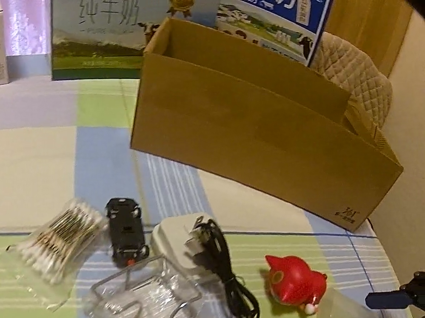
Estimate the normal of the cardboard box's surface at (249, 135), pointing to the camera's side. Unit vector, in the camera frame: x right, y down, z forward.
x=-0.05, y=0.59, z=-0.80
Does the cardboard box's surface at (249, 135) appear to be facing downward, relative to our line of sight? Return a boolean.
true
